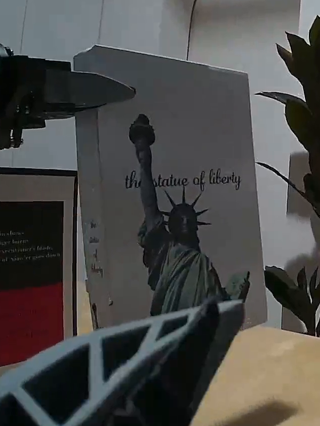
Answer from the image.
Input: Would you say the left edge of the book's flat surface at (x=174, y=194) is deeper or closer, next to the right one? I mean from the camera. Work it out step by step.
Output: Normal (right, down, forward): (0.55, -0.01, -0.84)
Result: Closer.
